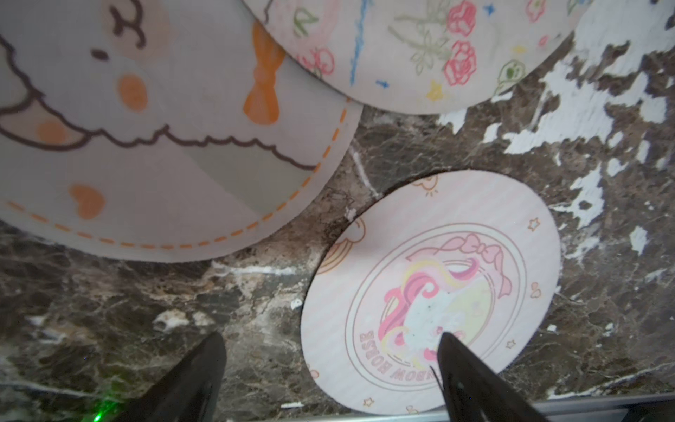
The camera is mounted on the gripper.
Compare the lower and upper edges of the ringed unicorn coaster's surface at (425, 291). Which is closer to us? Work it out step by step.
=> Normal (right, down, forward): [0.20, 0.36, -0.91]
Result: upper
